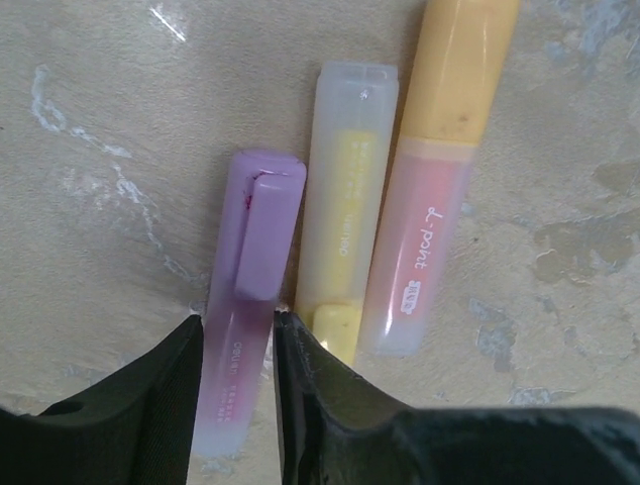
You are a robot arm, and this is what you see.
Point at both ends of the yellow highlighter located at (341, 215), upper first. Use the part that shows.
(361, 63) and (321, 359)

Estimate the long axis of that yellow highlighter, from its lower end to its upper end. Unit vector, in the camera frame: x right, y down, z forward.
[0.11, -0.94, -0.32]

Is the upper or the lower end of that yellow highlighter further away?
Lower

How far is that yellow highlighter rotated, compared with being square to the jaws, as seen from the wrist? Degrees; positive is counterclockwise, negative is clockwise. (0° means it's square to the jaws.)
-4

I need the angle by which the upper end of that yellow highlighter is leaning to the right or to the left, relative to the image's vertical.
Right by 8 deg

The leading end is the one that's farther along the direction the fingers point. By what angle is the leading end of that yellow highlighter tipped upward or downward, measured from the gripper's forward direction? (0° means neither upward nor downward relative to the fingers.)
Up by 61 deg

